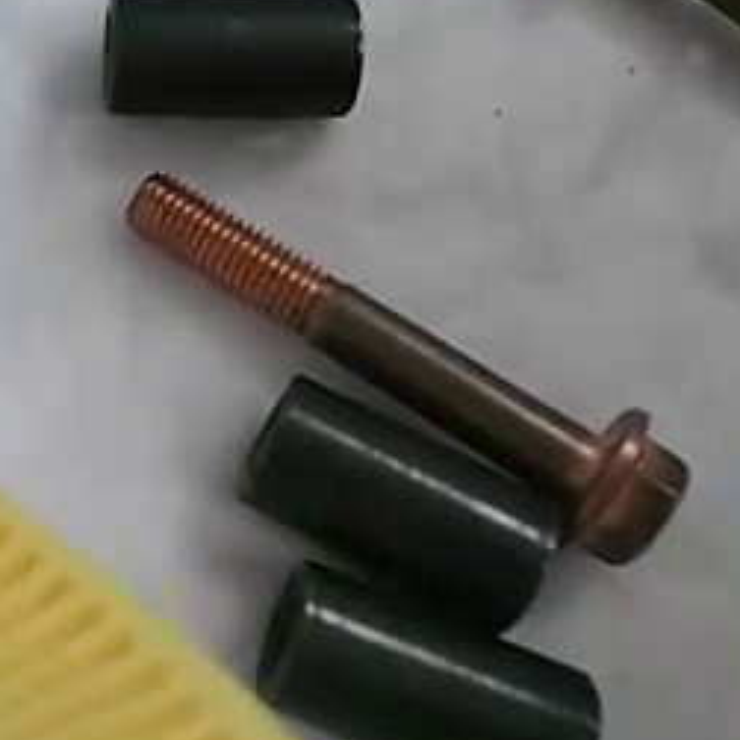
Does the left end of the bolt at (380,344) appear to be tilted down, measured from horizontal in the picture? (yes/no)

no

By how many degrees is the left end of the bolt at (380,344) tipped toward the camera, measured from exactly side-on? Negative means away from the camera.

-4

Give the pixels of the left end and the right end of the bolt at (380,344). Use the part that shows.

(135,194) and (666,519)

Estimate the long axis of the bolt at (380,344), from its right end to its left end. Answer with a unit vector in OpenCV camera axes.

x=-0.84, y=-0.54, z=0.07

